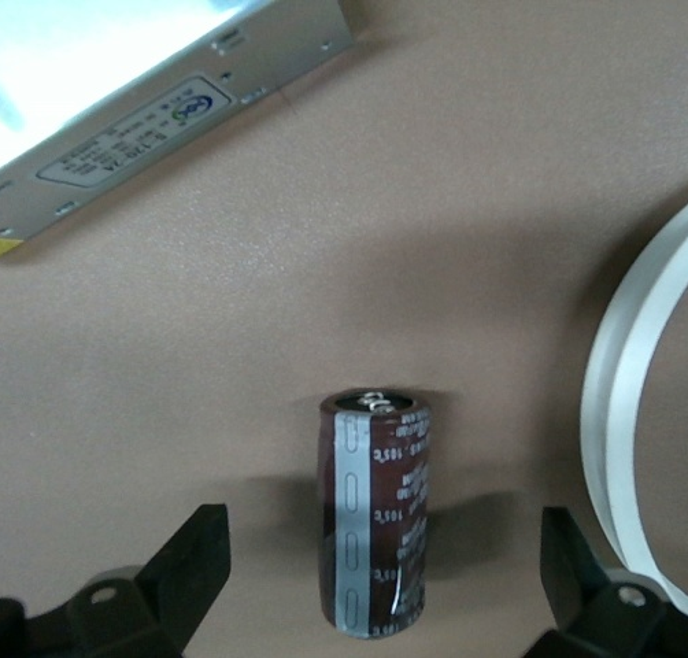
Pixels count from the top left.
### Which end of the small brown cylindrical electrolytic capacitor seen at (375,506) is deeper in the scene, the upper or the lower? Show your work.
Ends: upper (375,390); lower (375,638)
Axis, lower to upper (right, down, forward): x=-0.01, y=-0.99, z=-0.14
Result: The lower end.

